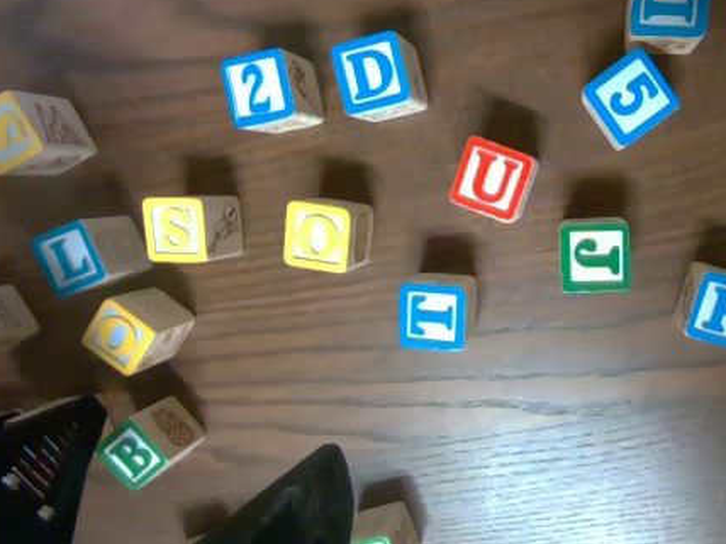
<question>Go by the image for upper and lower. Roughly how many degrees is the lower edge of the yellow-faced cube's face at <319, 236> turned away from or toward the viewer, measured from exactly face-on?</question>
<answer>7° away from the viewer.</answer>
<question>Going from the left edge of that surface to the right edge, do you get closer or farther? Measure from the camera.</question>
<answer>Closer.</answer>
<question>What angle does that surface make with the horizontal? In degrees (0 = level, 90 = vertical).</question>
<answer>0°.</answer>
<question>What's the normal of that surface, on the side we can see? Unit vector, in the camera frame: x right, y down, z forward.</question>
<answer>[-0.37, 0.16, -0.91]</answer>
